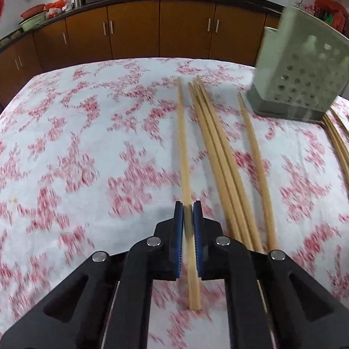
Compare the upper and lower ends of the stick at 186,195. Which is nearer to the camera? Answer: lower
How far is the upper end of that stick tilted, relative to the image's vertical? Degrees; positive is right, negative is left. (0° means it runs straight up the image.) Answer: -4
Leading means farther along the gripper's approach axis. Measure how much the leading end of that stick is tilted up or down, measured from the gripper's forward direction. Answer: up by 39°
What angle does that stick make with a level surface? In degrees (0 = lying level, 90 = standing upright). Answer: 1°
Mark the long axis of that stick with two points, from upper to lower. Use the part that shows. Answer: 178,77 and 195,310
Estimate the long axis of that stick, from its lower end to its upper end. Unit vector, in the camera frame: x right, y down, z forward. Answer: x=-0.03, y=-0.85, z=0.53
